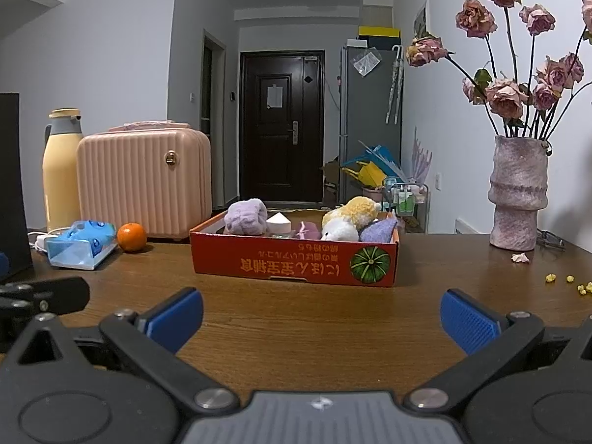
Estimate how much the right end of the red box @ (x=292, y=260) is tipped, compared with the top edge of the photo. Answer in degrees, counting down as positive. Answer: 6
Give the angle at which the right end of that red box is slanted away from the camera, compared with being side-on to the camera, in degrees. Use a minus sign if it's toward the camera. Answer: -13
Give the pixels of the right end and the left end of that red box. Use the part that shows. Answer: (x=397, y=269) and (x=187, y=248)
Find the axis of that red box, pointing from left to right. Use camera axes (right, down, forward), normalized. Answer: (0.97, 0.08, -0.21)
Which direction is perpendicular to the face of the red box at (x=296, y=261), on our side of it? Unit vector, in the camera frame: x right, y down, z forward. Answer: (-0.19, 0.28, -0.94)
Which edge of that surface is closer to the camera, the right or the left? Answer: Right
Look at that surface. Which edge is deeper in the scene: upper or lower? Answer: Lower
